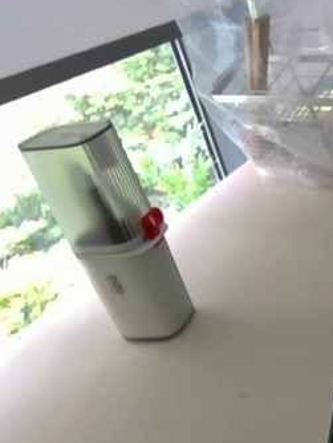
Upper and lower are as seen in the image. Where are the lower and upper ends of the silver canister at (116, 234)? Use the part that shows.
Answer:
(168, 338) and (62, 124)
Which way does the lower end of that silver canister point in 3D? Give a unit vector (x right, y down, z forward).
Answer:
(0.37, 0.88, 0.29)
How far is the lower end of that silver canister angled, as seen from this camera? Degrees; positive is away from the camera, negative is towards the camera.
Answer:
17
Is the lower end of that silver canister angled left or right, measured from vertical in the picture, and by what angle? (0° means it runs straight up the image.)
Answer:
right by 26°
